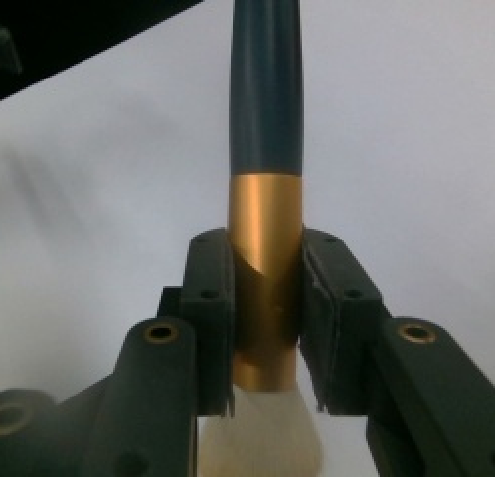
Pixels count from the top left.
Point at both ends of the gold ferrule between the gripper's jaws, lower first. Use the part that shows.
(x=267, y=391) and (x=266, y=174)

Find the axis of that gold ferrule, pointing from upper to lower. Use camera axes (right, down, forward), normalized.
(0.00, 1.00, 0.01)

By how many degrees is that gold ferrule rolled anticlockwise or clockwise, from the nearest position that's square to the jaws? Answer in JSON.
{"direction": "anticlockwise", "degrees": 1}

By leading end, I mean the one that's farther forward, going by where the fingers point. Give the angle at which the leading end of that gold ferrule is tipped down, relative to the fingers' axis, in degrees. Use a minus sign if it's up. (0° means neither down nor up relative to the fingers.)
-72

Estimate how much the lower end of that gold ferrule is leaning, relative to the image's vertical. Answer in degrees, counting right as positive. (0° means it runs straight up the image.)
0

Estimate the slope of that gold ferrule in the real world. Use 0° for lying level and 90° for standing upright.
39 degrees.

